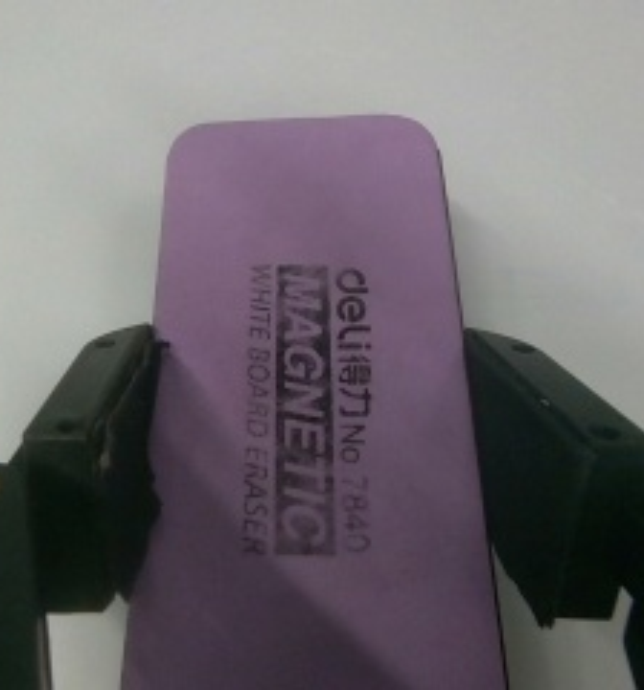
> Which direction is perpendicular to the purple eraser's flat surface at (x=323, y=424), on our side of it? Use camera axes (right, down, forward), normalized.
(0.04, -0.35, -0.93)
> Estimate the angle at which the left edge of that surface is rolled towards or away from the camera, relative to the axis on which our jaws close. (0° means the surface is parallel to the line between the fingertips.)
away by 5 degrees
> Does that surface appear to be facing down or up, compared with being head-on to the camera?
up
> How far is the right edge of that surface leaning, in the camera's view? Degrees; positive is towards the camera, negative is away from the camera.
-3
